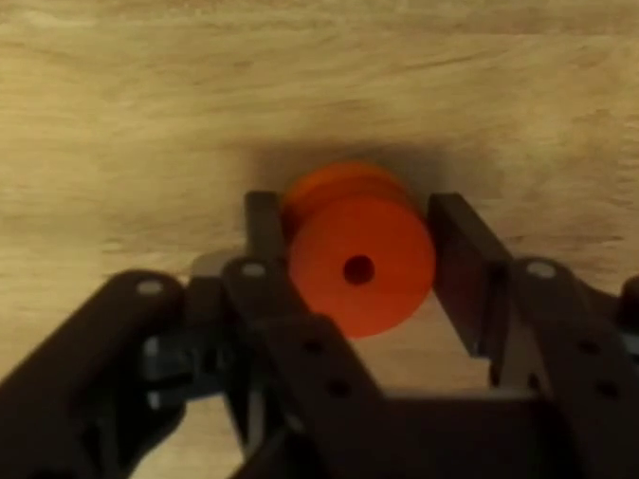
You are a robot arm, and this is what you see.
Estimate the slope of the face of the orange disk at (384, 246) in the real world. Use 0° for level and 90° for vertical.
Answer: 4 degrees
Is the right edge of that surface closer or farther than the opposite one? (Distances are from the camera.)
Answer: farther
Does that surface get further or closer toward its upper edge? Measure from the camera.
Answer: closer
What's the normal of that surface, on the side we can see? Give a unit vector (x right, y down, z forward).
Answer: x=0.10, y=0.39, z=-0.91
